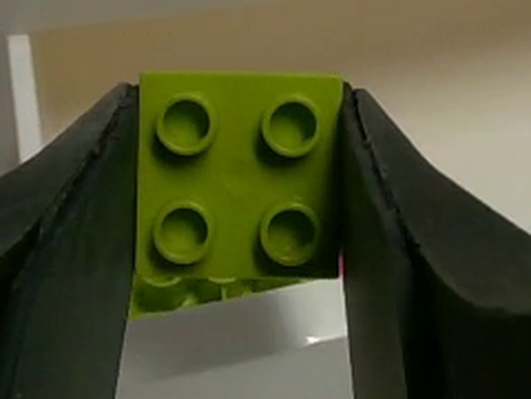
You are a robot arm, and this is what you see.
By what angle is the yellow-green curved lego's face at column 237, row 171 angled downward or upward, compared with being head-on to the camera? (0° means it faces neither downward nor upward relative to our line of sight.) Downward by 4°.
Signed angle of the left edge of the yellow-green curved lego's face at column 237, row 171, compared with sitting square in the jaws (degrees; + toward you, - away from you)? 2
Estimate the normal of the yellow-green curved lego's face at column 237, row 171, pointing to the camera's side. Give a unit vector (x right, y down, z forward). (0.01, 0.09, -1.00)
